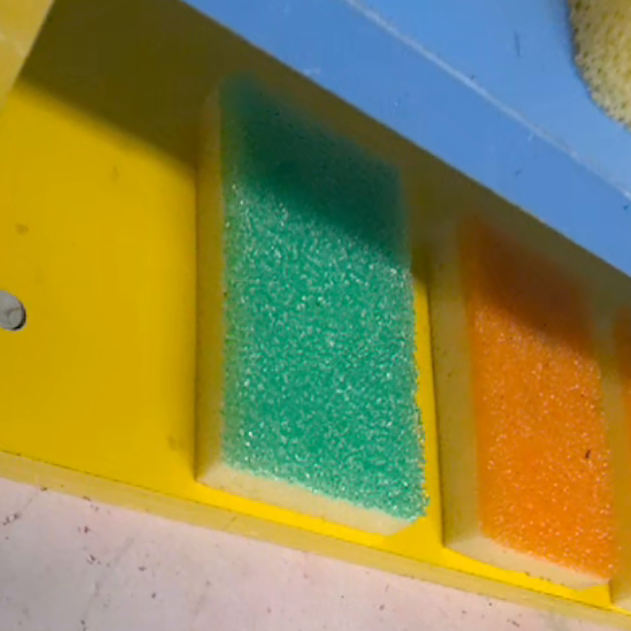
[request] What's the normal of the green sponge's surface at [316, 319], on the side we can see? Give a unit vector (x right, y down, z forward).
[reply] [0.58, -0.46, -0.67]
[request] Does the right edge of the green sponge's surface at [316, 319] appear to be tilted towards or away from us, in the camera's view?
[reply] Away from us
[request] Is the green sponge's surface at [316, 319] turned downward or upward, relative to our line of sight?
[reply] Upward
